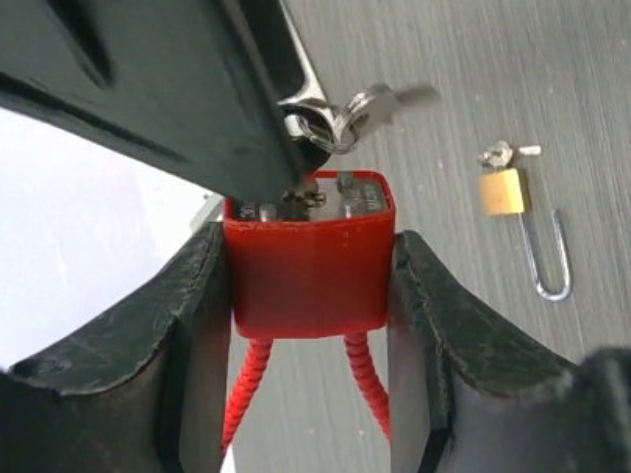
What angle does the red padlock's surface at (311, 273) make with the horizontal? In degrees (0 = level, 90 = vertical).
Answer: 57 degrees
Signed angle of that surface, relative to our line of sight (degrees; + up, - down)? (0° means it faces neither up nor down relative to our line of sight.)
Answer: -35
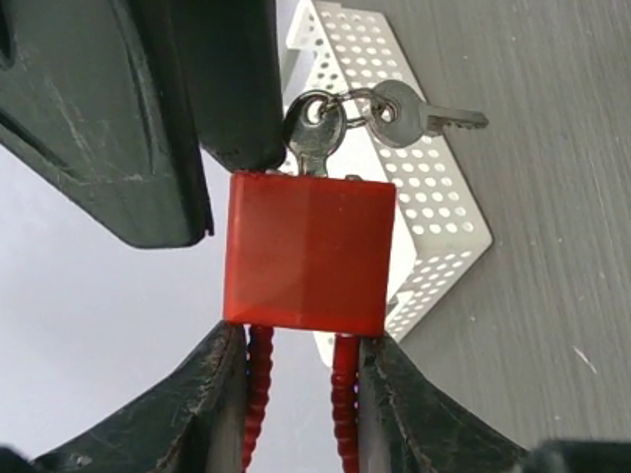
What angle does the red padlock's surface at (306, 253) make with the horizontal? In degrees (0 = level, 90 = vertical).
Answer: 63 degrees
